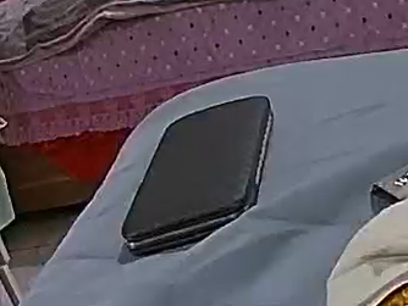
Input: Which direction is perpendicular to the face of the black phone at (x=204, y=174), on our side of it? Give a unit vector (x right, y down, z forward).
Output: x=-0.33, y=-0.86, z=-0.38
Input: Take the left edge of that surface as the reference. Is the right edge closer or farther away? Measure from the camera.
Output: Closer.
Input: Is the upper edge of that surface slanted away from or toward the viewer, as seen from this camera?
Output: Away.
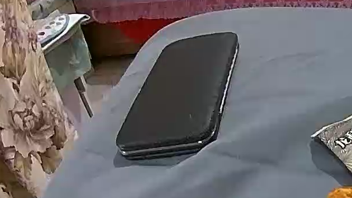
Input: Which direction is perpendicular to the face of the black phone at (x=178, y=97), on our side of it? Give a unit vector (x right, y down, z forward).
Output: x=-0.31, y=-0.79, z=-0.53
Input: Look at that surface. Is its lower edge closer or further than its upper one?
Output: Closer.
